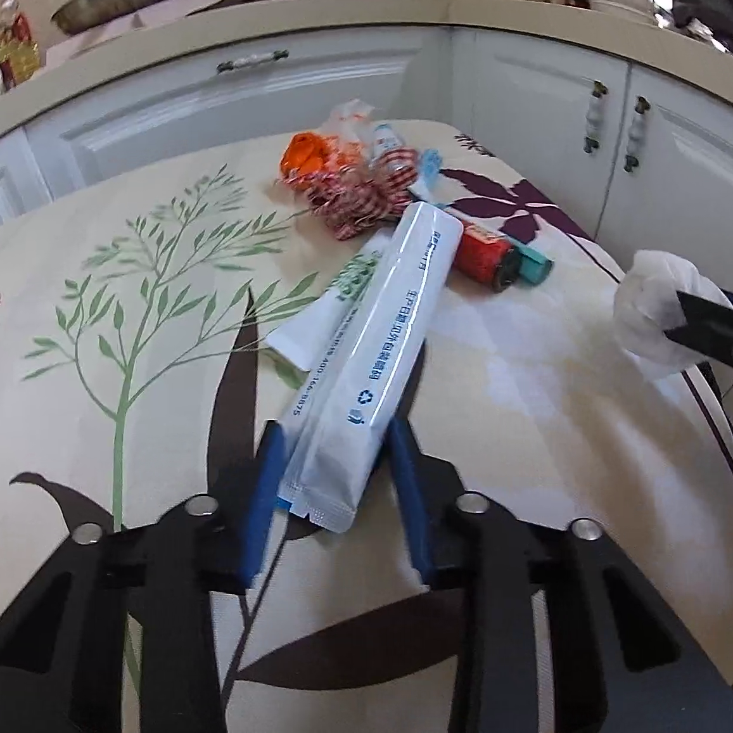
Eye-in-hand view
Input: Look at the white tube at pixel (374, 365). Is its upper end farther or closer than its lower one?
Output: Farther
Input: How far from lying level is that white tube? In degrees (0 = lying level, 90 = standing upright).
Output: 11 degrees
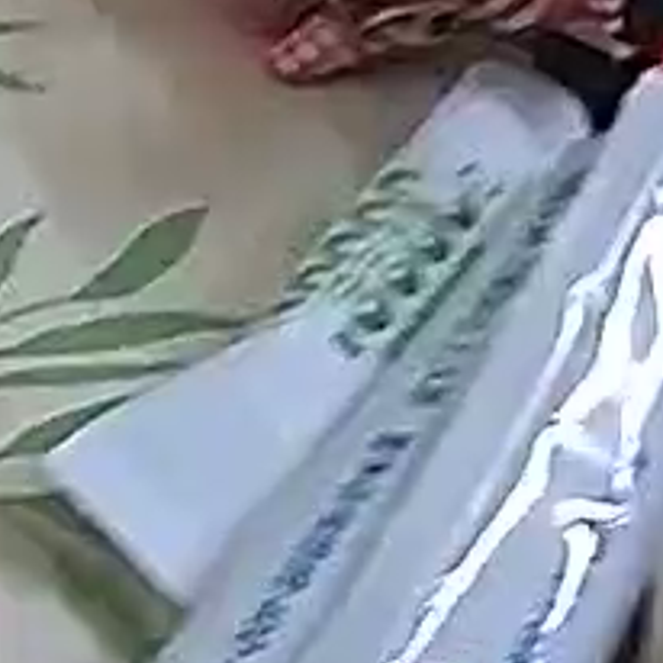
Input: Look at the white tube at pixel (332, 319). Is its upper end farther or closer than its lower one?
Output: Farther
